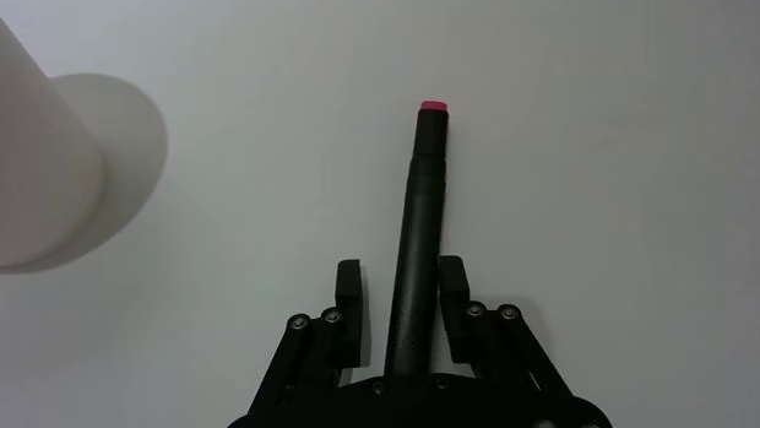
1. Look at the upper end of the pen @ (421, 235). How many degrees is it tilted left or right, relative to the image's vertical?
6 degrees right
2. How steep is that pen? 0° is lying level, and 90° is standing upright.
3 degrees
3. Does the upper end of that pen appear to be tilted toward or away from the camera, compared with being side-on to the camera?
Away from the camera
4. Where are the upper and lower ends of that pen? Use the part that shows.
(434, 101) and (406, 385)
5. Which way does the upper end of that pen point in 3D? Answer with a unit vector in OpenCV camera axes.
[0.13, -0.93, 0.34]
